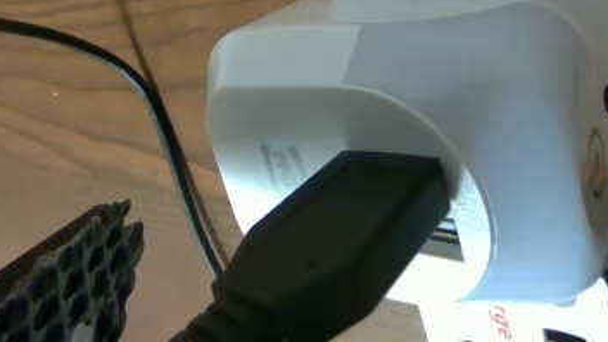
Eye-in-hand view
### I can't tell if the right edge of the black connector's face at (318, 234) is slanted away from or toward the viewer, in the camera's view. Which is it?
toward the viewer

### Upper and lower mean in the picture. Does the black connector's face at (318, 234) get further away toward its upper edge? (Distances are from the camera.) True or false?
true

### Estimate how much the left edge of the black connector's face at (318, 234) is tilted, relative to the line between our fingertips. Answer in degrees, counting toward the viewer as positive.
-11

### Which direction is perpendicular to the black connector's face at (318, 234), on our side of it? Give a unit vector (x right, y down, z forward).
(-0.22, -0.86, -0.46)

